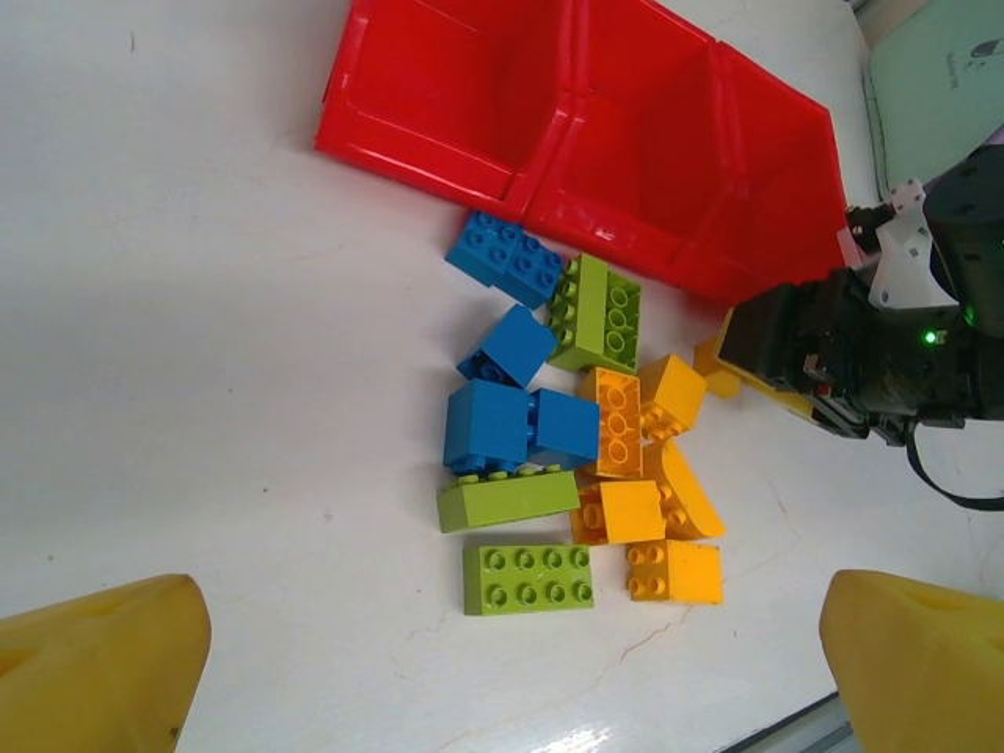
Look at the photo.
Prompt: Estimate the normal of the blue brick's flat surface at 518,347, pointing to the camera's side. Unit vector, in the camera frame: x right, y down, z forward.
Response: x=0.46, y=-0.30, z=-0.83

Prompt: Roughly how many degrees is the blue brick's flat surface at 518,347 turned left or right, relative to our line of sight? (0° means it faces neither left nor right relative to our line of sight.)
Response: right by 31 degrees

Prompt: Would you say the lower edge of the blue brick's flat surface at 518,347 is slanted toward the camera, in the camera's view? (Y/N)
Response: Y

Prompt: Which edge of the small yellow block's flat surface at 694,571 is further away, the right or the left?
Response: the right edge

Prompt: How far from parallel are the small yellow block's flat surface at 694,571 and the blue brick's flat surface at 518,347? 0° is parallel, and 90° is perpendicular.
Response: 1 degree

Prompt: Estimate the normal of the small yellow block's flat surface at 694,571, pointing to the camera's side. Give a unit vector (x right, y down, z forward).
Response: x=0.45, y=-0.30, z=-0.84

